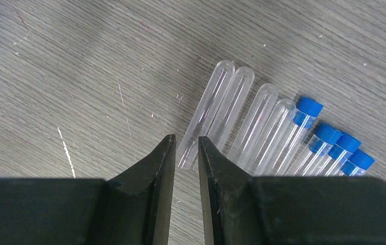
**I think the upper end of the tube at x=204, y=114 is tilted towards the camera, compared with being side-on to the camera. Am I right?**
Yes

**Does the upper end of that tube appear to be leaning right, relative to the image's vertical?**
Yes

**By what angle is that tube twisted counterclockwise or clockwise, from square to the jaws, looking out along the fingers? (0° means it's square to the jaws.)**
27 deg clockwise

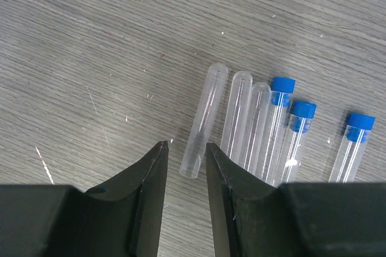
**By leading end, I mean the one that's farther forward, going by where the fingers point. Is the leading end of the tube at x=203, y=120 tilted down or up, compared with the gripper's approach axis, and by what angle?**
50 deg up

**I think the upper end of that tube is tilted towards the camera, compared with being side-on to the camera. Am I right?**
Yes

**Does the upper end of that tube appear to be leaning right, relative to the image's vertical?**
Yes

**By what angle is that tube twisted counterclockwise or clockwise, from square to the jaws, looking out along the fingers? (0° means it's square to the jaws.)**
21 deg clockwise

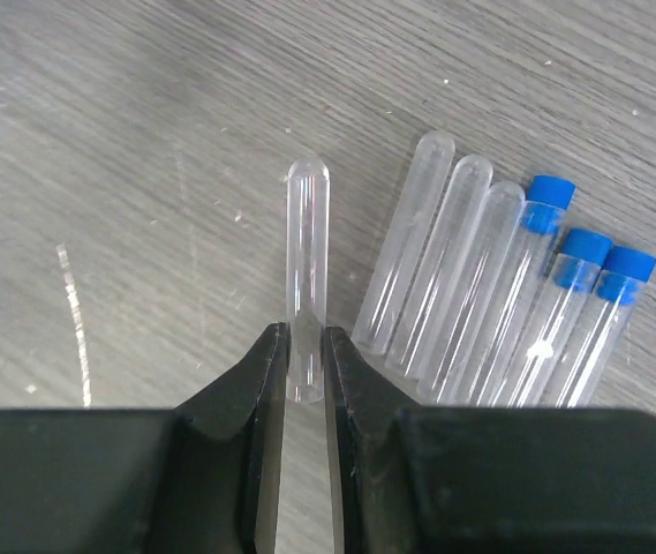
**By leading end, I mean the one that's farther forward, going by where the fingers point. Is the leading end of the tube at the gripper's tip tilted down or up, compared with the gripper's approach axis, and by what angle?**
42 deg up

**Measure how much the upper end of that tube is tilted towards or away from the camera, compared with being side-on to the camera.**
2 deg towards

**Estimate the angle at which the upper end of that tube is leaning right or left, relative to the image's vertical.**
1 deg right

